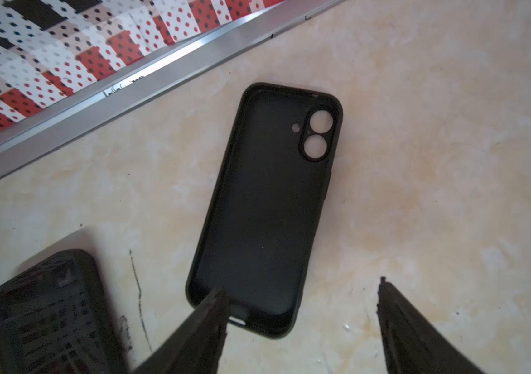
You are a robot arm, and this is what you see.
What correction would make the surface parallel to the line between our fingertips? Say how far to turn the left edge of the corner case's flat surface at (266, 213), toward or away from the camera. Turn it toward the camera by 5°.
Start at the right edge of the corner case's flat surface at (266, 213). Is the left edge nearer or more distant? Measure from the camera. More distant.
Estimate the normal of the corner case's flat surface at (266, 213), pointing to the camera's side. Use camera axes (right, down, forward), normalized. x=-0.26, y=-0.14, z=-0.96
